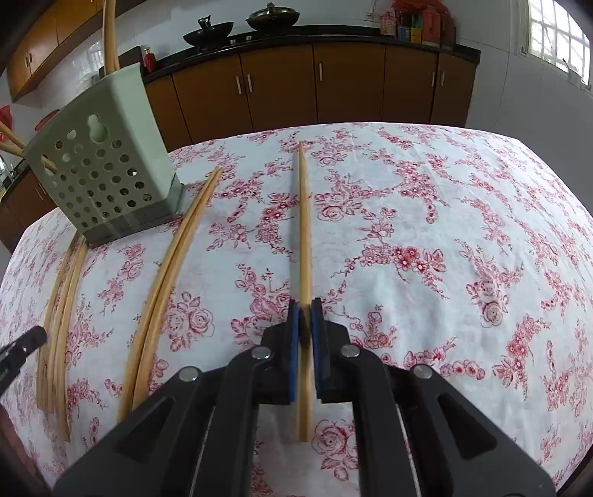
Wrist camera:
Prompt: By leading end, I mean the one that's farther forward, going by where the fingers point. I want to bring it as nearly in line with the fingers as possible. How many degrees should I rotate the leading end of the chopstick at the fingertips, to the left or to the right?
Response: Turn it right by 1°

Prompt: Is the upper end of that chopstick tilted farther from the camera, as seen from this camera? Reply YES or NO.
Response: YES

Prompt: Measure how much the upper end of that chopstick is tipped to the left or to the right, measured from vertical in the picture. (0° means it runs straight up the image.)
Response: Left by 1°

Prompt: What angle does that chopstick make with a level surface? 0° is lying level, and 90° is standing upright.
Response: 1°

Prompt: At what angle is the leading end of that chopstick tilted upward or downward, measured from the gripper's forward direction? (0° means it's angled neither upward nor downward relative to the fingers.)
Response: Up by 36°

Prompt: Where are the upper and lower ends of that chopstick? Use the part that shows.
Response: (303, 142) and (307, 441)

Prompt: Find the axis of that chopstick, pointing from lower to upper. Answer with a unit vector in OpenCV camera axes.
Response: [0.01, -0.77, 0.64]

